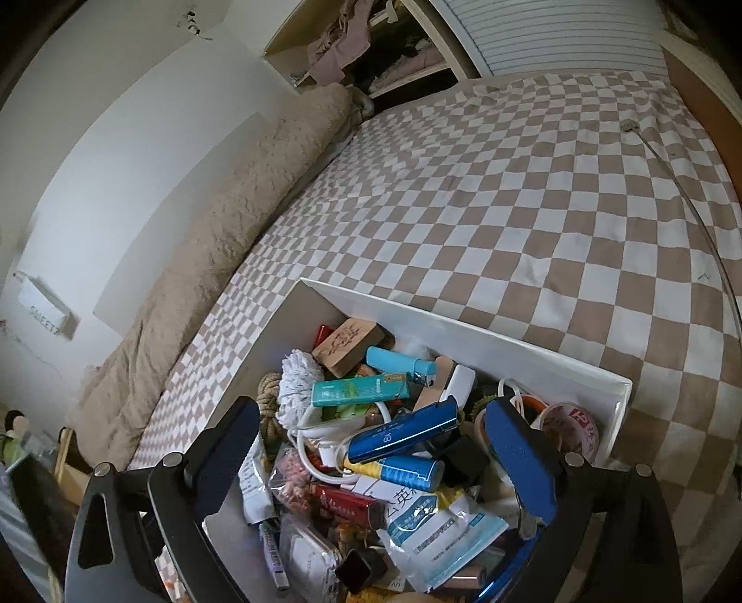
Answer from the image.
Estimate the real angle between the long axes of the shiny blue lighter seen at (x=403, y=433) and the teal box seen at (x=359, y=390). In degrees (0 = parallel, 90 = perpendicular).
21°
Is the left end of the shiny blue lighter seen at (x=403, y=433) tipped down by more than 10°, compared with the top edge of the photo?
yes
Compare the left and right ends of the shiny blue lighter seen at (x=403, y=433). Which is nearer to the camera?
the right end
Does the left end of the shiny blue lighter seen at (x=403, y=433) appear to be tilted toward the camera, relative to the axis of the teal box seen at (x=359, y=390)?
no
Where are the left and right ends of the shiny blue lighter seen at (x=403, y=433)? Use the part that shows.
(x=346, y=455) and (x=459, y=408)
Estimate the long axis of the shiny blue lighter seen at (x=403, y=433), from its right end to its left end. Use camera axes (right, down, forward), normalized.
(-0.77, 0.54, 0.34)
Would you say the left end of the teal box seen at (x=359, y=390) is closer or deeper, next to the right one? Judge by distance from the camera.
deeper
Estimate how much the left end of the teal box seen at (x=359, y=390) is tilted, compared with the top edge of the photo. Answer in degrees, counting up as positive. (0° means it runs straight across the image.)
-7
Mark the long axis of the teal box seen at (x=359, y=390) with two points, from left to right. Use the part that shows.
(x=311, y=396) and (x=408, y=383)
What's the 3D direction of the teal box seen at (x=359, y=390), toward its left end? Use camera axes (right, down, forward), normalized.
(-0.94, 0.22, 0.27)
